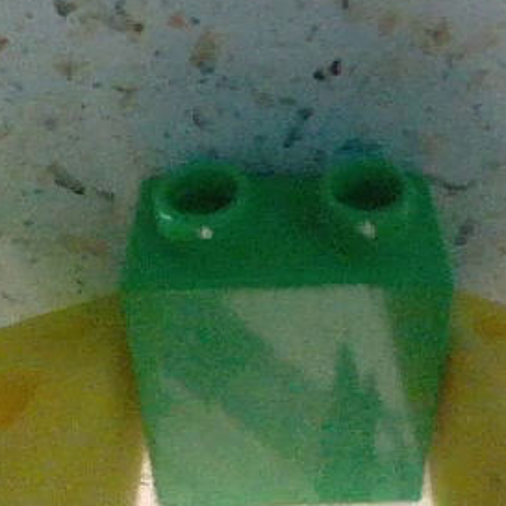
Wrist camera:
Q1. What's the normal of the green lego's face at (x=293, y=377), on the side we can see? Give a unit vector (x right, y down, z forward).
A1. (0.00, 0.68, -0.73)

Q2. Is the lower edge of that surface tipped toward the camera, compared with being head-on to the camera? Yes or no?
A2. no

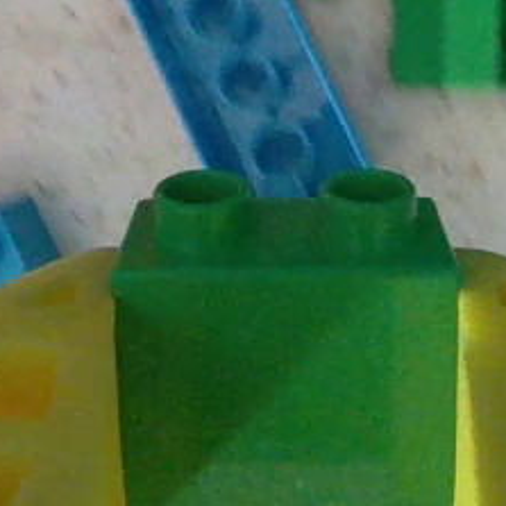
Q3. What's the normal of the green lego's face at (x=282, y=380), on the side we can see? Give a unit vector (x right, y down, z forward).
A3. (-0.05, 0.43, -0.90)

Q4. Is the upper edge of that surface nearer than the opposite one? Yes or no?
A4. yes

